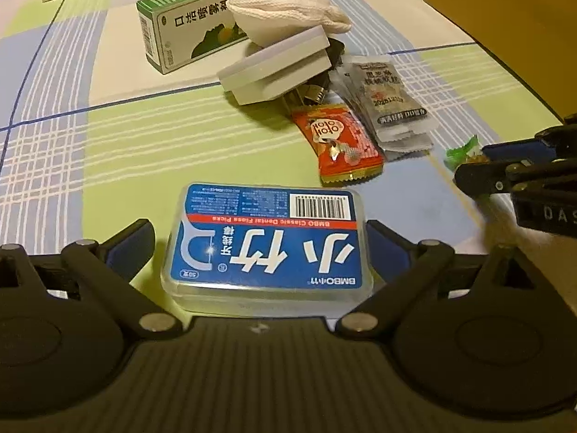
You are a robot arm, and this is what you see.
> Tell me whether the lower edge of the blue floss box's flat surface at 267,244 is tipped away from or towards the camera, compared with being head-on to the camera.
Towards the camera.
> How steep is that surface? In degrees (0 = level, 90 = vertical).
2°.
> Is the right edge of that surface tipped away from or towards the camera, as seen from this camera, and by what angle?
Away from the camera by 1°.
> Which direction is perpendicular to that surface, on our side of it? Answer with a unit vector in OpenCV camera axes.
x=0.07, y=-0.51, z=-0.86
